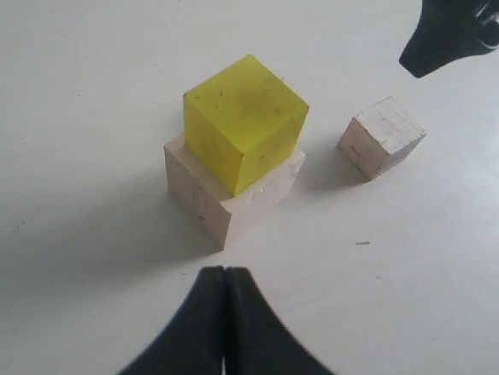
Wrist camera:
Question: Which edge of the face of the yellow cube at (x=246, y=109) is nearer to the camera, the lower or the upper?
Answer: Lower.

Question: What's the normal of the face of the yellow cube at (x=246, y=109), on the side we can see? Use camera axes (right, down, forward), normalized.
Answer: [0.12, -0.43, -0.90]

